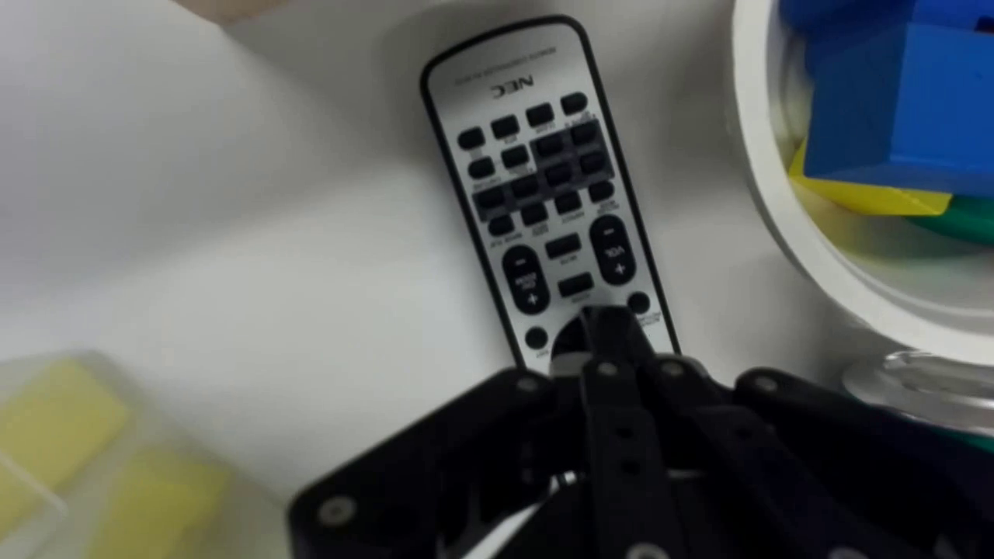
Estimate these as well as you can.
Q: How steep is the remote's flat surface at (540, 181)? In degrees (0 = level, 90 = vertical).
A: 2 degrees
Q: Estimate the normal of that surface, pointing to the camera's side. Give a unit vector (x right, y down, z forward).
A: [0.04, 0.20, -0.98]
